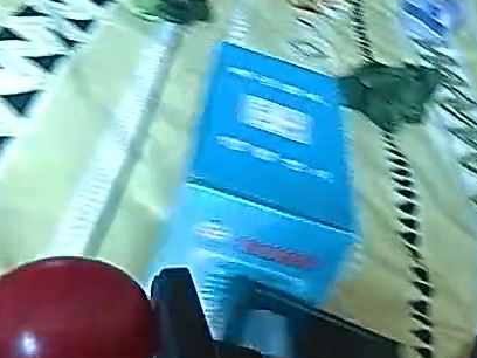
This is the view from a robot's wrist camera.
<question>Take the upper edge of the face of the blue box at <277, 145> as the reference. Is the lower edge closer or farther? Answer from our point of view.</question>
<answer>Closer</answer>
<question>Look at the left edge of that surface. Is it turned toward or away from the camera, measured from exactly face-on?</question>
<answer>Toward</answer>
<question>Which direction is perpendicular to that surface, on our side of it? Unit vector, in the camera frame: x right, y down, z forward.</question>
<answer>(0.34, -0.79, -0.51)</answer>
